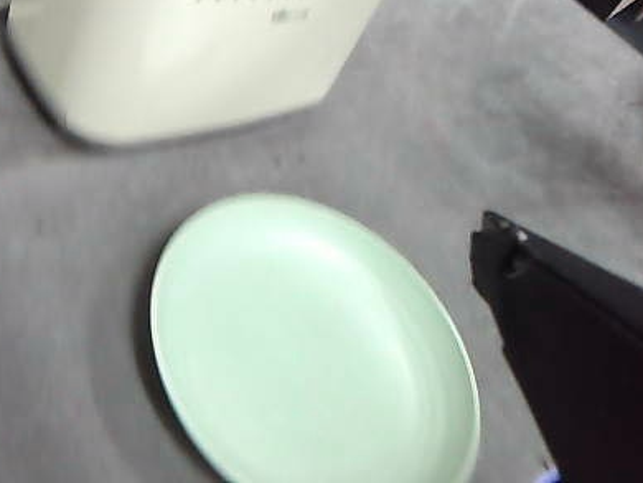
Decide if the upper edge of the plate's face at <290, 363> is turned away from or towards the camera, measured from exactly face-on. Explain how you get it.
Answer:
Normal (right, down, forward): [0.43, -0.58, -0.69]
Result: Away.
